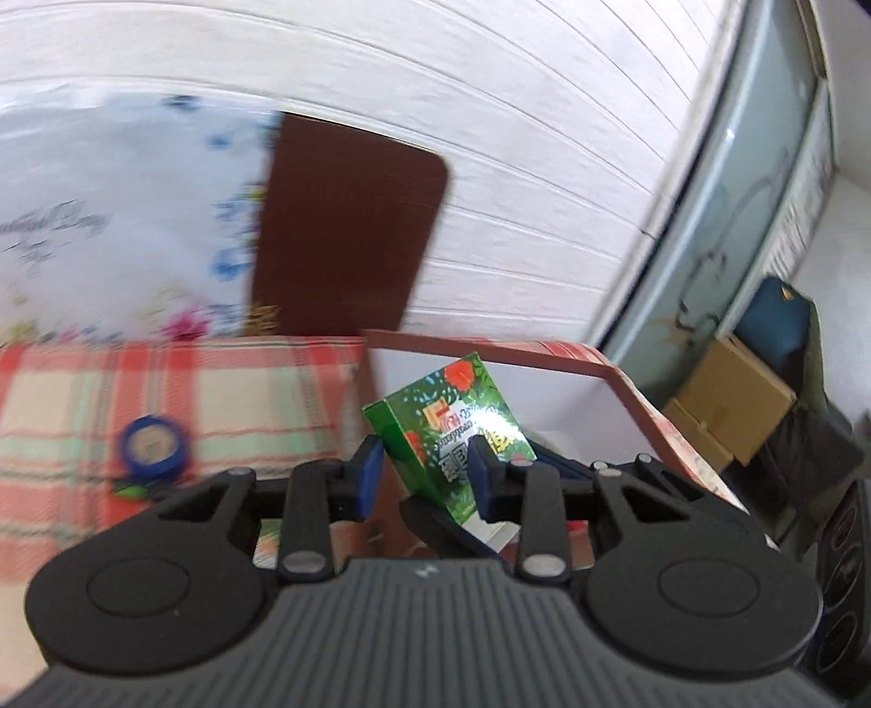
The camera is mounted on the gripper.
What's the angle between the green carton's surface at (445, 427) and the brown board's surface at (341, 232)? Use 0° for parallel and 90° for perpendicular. 55 degrees.
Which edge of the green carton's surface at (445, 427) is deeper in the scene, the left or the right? The right edge.
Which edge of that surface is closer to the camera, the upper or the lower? The lower edge.
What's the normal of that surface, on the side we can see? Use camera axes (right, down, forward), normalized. x=0.51, y=-0.35, z=-0.79
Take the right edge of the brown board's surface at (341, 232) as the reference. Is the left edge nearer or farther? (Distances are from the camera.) Nearer.
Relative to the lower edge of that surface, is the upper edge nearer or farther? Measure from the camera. Nearer.
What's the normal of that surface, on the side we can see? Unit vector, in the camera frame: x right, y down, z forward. x=0.50, y=0.56, z=-0.66
